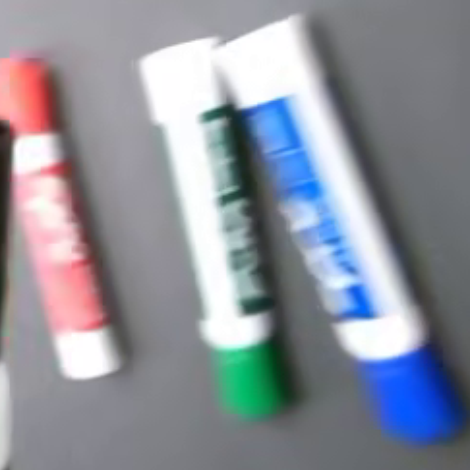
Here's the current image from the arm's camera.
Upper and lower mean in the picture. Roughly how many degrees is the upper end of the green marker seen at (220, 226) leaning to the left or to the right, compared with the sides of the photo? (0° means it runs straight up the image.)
To the left by 12°.
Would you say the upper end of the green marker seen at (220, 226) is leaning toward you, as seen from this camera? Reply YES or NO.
YES
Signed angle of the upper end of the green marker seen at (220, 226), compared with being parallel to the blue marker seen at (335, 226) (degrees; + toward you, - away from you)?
5
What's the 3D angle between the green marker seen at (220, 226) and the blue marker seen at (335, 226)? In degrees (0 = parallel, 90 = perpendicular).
12°.
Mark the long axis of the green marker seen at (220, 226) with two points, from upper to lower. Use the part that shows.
(181, 44) and (260, 417)
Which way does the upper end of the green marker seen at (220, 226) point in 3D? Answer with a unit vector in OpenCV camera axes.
(-0.17, -0.93, -0.33)
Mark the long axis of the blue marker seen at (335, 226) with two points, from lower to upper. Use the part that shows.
(428, 442) and (250, 32)
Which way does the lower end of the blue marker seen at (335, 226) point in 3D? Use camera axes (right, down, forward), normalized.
(0.37, 0.90, 0.25)
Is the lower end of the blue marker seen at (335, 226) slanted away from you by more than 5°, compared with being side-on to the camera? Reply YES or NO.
YES
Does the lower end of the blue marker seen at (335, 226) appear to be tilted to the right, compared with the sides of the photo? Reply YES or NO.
YES
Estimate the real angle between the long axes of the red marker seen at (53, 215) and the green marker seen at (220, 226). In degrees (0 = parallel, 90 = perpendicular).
2°.
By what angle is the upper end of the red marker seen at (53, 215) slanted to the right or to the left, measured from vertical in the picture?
To the left by 13°.
